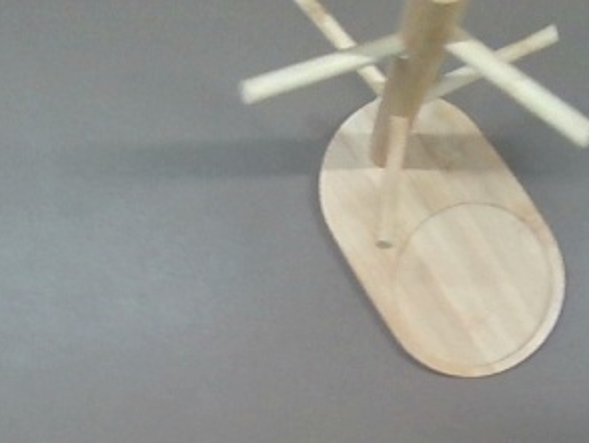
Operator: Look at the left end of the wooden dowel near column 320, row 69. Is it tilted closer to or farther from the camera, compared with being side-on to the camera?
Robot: Closer.
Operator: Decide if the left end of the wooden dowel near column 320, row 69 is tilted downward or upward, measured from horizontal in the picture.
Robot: Down.
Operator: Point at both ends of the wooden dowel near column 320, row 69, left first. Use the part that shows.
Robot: column 240, row 95 and column 403, row 42
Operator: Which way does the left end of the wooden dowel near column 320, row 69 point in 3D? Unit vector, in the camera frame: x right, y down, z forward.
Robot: (-0.87, 0.32, -0.37)
